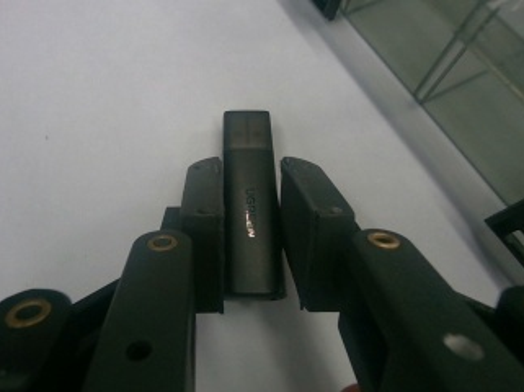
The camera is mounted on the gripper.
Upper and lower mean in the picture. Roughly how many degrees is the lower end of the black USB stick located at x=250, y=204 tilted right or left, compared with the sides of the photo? Right by 1 deg.
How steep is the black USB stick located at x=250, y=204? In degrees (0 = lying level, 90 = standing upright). 0 deg.
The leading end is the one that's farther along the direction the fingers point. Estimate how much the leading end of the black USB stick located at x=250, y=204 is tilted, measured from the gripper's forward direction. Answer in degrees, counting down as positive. -51
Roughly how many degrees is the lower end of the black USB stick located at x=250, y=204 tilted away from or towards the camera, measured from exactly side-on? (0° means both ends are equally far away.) Towards by 21 deg.
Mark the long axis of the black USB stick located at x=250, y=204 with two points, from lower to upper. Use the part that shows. x=251, y=300 and x=248, y=110
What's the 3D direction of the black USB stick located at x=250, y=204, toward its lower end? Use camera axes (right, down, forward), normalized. x=0.03, y=0.93, z=-0.36
